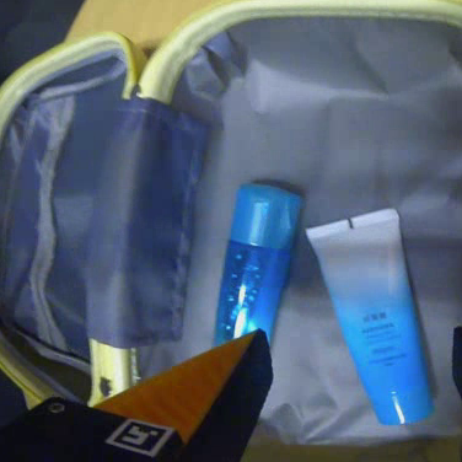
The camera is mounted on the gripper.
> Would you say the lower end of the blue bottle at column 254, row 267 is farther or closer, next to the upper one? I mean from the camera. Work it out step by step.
Ends: lower column 241, row 348; upper column 271, row 186
Axis, upper to lower (right, down, forward): (-0.18, 0.97, 0.14)
Result: farther
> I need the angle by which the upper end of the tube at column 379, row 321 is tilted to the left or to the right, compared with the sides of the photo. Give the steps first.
Ends: upper column 350, row 216; lower column 408, row 423
Result: to the left by 16°
